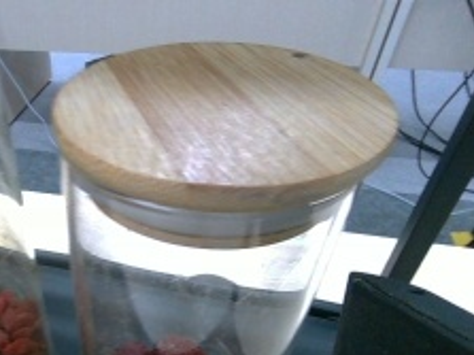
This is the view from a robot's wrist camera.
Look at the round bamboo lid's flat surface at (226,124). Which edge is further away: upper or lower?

the upper edge

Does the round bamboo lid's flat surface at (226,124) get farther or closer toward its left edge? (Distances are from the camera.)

closer

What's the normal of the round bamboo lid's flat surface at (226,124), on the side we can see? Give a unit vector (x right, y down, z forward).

[0.14, -0.82, -0.55]

